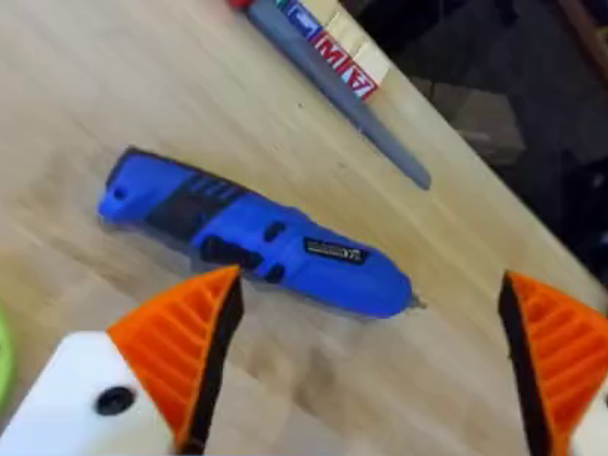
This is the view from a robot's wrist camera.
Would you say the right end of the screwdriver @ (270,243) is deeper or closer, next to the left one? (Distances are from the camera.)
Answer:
Deeper.
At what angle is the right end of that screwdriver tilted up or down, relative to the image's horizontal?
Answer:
24 deg down.
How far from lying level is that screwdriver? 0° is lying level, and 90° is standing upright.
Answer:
3 deg.
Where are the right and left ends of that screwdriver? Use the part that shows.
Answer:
(415,306) and (109,173)
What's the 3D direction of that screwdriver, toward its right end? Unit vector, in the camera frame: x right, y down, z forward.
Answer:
[0.85, 0.39, 0.36]
